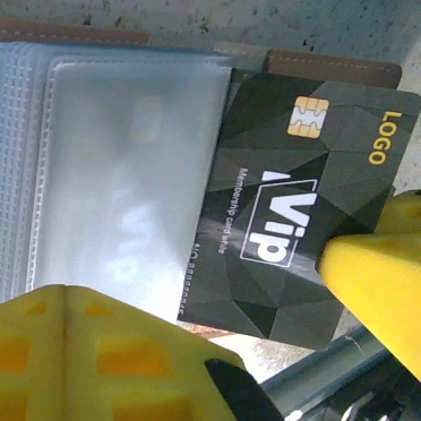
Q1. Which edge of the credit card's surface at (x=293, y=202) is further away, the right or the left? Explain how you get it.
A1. Normal (right, down, forward): x=0.23, y=0.43, z=-0.87
Result: Right.

